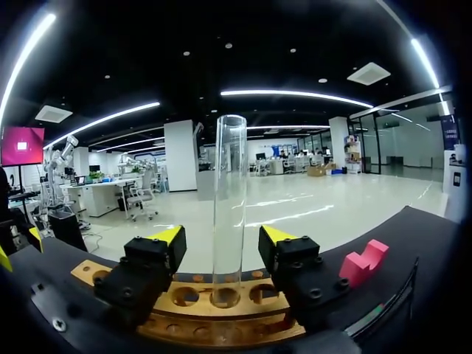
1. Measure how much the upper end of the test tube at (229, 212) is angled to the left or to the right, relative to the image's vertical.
2 degrees to the right
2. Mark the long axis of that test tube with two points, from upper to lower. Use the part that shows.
(231, 114) and (226, 308)
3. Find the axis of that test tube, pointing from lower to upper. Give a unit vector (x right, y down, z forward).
(0.02, -1.00, 0.05)
